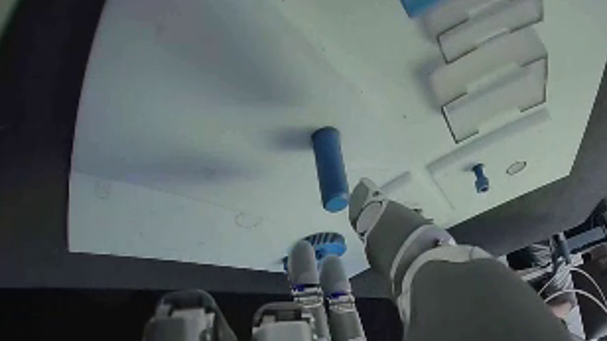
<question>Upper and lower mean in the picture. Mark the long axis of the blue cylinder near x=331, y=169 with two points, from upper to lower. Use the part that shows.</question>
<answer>x=323, y=127 and x=338, y=211</answer>
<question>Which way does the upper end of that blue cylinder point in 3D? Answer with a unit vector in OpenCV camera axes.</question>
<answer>(-0.14, -0.80, 0.58)</answer>
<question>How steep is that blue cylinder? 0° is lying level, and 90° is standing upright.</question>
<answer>88 degrees</answer>
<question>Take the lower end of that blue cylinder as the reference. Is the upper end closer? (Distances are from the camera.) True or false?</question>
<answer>False</answer>
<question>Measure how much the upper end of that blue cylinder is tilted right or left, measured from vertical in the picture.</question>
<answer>10 degrees left</answer>
